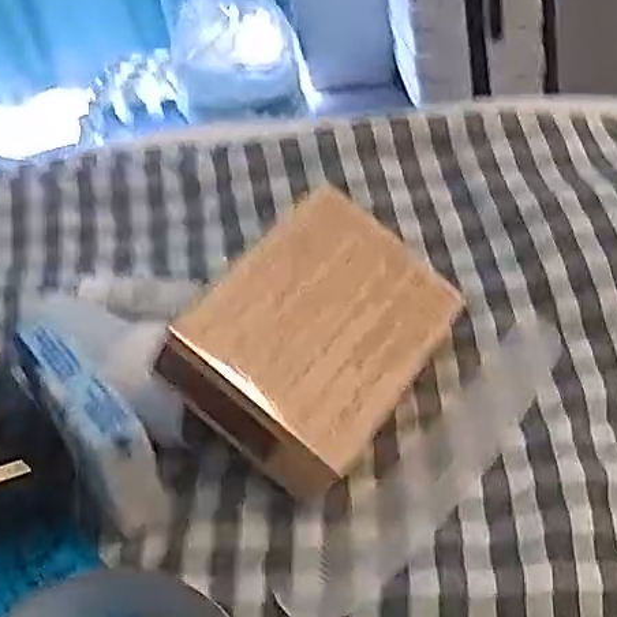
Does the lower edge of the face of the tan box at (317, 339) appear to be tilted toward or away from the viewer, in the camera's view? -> toward
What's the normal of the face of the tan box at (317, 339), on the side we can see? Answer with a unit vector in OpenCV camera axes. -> (0.39, -0.51, -0.77)
